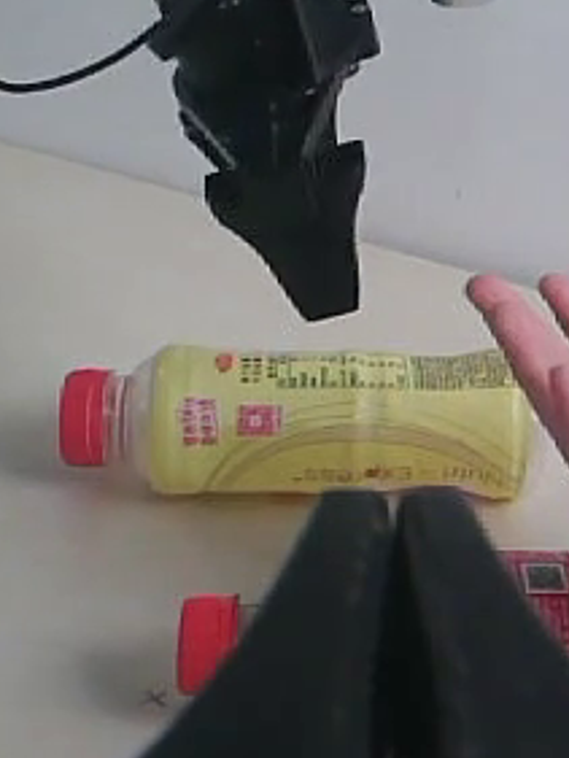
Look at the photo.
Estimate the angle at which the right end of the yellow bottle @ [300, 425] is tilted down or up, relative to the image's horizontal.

0°

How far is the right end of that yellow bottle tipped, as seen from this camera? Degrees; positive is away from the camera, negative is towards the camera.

0

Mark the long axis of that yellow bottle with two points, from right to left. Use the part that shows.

[532, 426] and [61, 424]

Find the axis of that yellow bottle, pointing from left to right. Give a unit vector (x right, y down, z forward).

[1.00, 0.01, -0.01]

